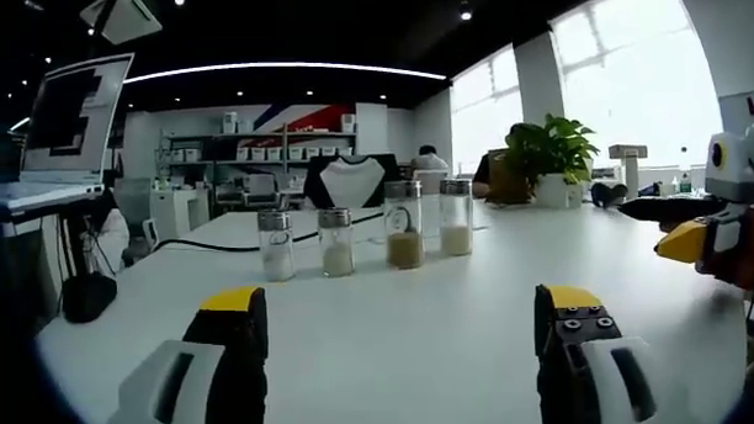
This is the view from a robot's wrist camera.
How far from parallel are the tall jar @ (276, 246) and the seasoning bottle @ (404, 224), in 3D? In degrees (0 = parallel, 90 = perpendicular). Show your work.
Ends: lower (280, 280); upper (273, 211)
Axis, upper to lower (right, down, forward): [0.04, 1.00, 0.08]
Other ends: upper (402, 182); lower (406, 267)
Other axis, lower to upper: [-0.05, -0.99, -0.10]
Result: 1°
